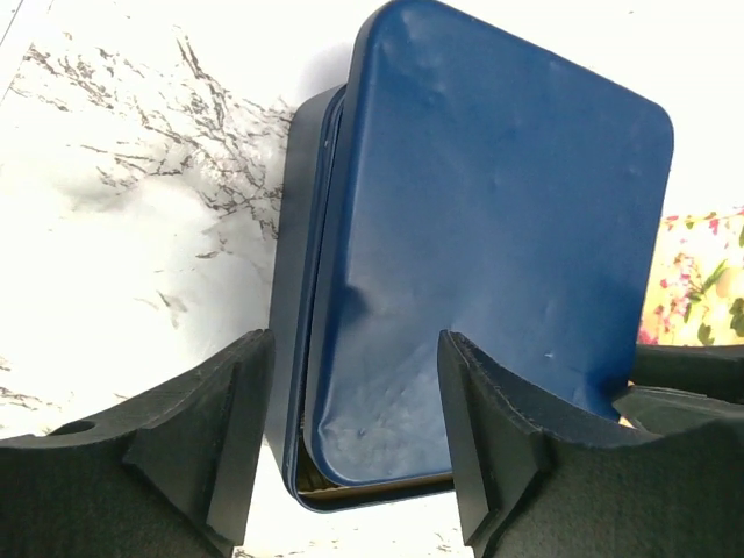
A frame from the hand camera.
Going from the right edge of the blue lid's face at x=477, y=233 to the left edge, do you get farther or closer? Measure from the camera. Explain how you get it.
Normal (right, down, forward): x=0.46, y=0.16, z=-0.87
Result: closer
